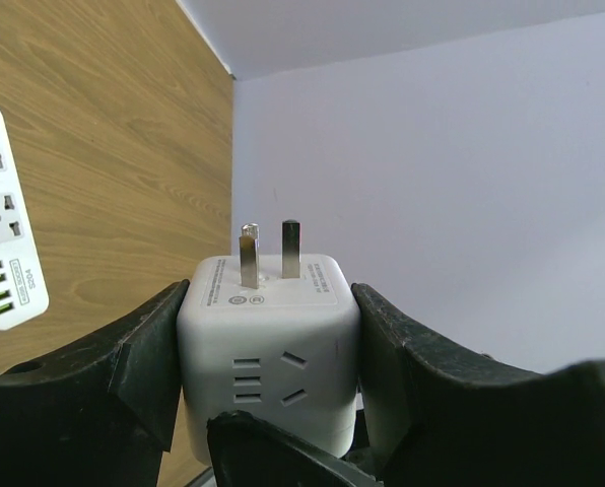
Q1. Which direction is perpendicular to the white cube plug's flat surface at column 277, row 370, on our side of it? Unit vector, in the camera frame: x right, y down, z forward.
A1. x=0.07, y=0.24, z=-0.97

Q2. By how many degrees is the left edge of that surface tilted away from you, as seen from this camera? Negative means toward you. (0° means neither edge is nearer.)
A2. -1

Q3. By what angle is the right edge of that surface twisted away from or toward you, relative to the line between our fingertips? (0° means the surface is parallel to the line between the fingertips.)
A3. away by 2 degrees

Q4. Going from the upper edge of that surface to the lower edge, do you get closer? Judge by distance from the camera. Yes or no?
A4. no

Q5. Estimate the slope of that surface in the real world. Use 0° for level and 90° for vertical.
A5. 74 degrees

